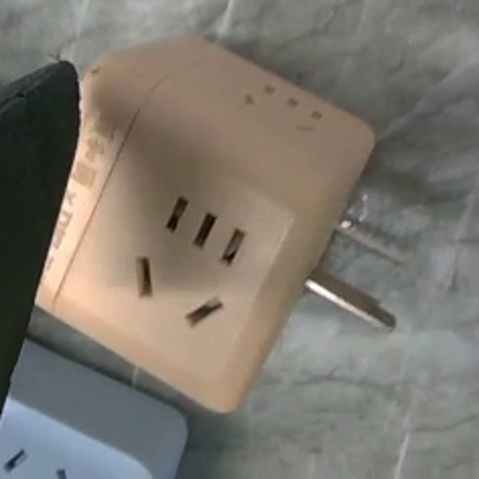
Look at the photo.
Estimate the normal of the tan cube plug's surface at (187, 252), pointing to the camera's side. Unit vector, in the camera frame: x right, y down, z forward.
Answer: x=-0.28, y=0.32, z=-0.91
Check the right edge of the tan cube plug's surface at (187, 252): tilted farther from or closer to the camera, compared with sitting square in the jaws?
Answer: Closer to the camera
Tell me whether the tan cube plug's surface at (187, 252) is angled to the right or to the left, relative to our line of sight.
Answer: To the left
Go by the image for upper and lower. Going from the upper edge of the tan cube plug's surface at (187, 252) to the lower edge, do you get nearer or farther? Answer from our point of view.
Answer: Farther
